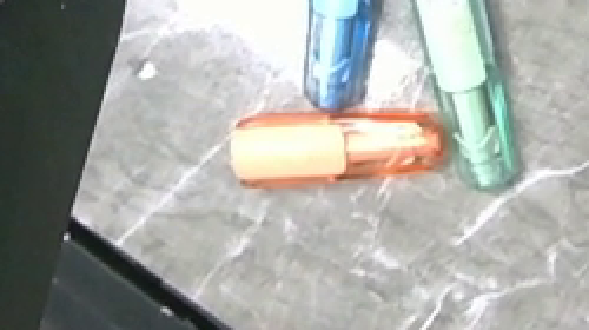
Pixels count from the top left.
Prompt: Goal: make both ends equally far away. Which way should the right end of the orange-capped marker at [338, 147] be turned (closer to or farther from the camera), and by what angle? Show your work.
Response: Ends: right [444, 138]; left [231, 155]
Axis, left to right (right, down, forward): x=0.93, y=-0.05, z=-0.37
Result: Turn it 20° farther from the camera.

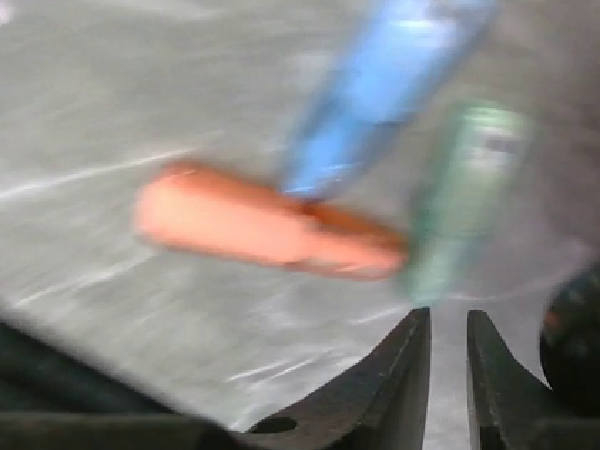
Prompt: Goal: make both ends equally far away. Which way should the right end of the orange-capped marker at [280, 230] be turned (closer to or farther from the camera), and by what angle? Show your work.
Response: Ends: right [404, 260]; left [138, 197]
Axis, left to right (right, down, forward): x=0.93, y=0.23, z=0.28
Result: Turn it 15° closer to the camera.

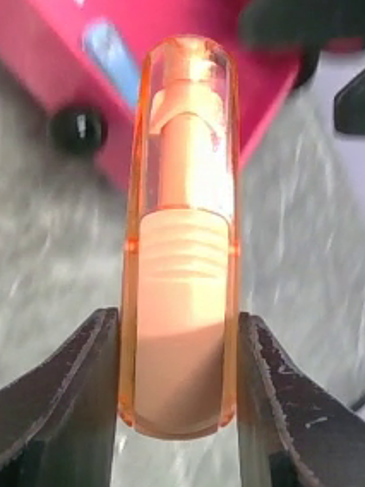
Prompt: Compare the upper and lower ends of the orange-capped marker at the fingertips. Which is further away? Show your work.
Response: Ends: lower [174, 438]; upper [185, 37]
Axis, upper to lower (right, down, forward): x=-0.03, y=0.98, z=-0.18
Result: Upper.

